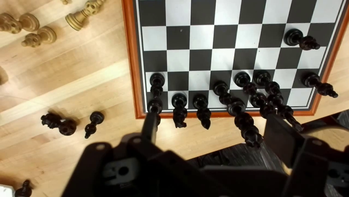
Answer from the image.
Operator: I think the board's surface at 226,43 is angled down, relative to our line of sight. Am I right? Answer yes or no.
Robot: yes
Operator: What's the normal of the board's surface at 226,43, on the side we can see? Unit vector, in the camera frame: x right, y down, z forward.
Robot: [0.01, 0.47, -0.88]
